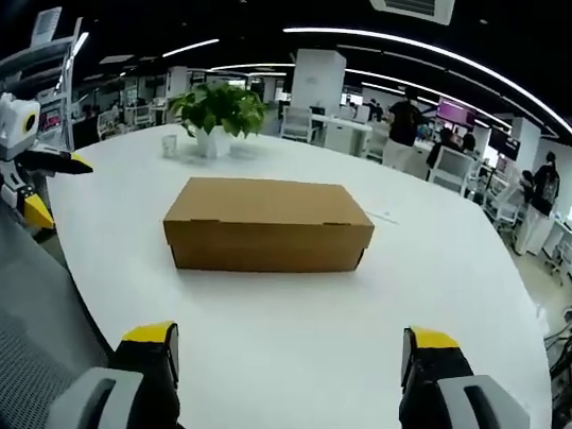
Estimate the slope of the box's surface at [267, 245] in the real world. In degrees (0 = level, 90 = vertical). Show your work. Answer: Normal (right, down, forward): x=0.11, y=0.53, z=-0.84
Up: x=0.11, y=-0.86, z=-0.49
Result: 88 degrees
